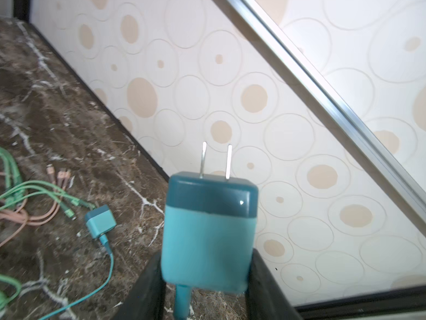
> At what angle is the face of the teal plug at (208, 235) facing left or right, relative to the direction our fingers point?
Left by 4°.
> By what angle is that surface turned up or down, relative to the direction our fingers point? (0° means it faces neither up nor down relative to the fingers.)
Up by 27°.
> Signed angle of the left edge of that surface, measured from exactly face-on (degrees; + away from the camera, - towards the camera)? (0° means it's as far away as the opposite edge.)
2
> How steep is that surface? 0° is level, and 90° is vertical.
58°.
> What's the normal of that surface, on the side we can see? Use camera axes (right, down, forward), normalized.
(0.00, 0.02, -1.00)
